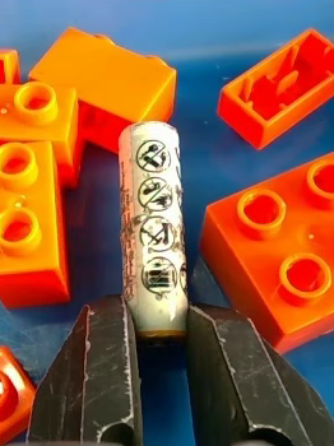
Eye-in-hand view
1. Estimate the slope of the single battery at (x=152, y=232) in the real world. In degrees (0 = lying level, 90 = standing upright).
4°
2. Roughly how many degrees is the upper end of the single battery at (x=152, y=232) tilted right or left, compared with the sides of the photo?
3° left
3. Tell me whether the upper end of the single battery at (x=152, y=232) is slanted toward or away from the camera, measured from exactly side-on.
away from the camera
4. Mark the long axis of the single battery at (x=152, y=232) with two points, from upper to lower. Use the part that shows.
(x=145, y=122) and (x=158, y=338)
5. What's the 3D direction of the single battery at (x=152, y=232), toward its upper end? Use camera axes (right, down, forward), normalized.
x=-0.07, y=-0.89, z=0.45
